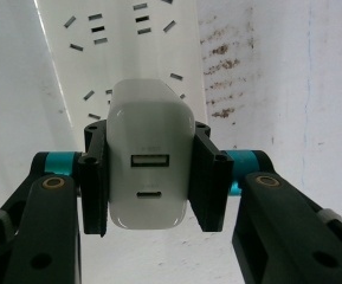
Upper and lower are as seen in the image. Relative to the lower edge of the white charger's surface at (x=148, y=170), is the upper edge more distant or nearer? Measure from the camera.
nearer
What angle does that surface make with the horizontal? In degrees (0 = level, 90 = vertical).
3 degrees
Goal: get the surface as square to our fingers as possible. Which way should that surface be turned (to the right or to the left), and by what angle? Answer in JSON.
{"turn": "none", "degrees": 0}
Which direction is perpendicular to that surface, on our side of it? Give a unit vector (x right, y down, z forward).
x=0.19, y=0.31, z=-0.93
